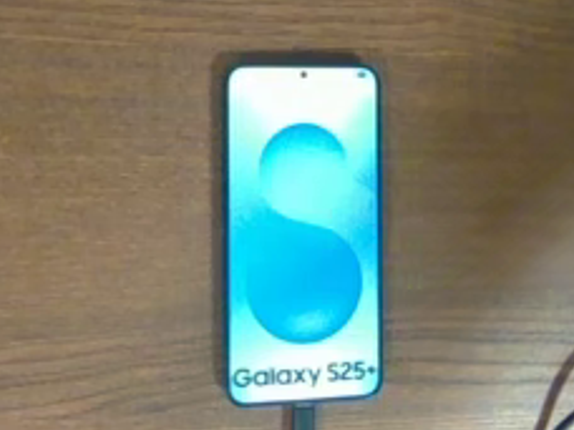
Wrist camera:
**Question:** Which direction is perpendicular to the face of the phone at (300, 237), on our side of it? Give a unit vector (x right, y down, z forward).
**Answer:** (0.23, 0.09, -0.97)

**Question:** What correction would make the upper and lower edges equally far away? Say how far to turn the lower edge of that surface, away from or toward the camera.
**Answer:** Turn it 7 degrees toward the camera.

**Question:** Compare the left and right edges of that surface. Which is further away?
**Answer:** The right edge.

